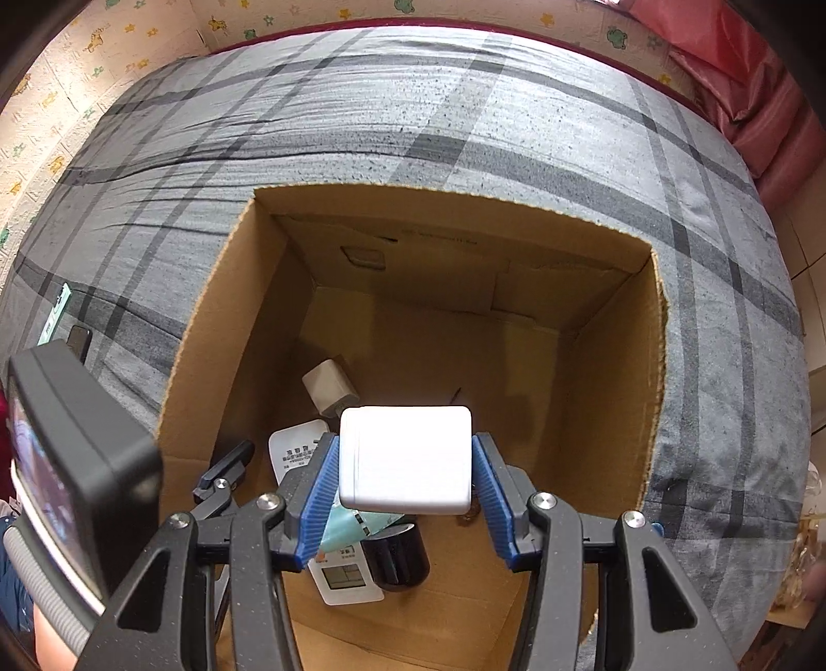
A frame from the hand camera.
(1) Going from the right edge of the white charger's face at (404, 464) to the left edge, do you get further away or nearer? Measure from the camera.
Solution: further away
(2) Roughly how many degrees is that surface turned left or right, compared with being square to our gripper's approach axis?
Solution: left by 11 deg
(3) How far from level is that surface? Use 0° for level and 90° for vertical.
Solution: 8 deg
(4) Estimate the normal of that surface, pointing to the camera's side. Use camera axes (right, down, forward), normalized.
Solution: (-0.13, -0.44, -0.89)
